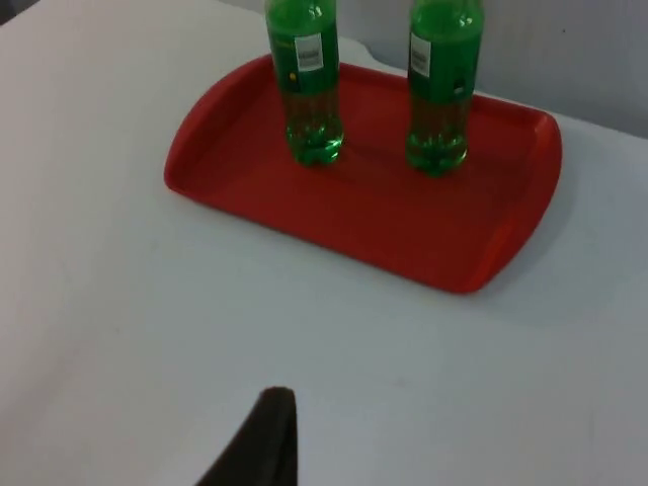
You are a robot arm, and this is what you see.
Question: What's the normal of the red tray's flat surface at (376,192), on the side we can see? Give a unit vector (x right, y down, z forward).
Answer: x=-0.08, y=-0.64, z=-0.77

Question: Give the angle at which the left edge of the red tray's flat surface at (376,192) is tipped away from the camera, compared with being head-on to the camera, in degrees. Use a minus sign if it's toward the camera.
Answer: 1

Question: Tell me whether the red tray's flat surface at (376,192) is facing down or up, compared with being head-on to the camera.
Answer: Up.

